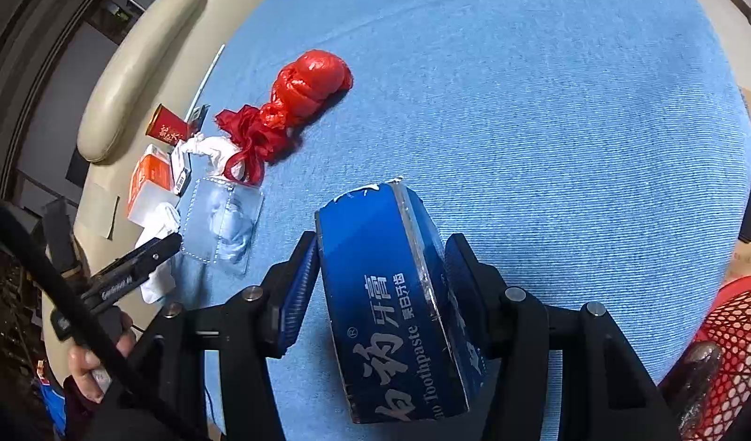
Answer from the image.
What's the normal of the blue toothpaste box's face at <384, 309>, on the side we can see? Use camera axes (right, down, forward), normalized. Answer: (-0.31, -0.42, -0.86)
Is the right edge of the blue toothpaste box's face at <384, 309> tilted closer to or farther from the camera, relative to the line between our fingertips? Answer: closer
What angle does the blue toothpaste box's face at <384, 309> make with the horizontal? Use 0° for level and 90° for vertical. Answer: 16 degrees
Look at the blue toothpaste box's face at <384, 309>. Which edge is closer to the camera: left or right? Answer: right
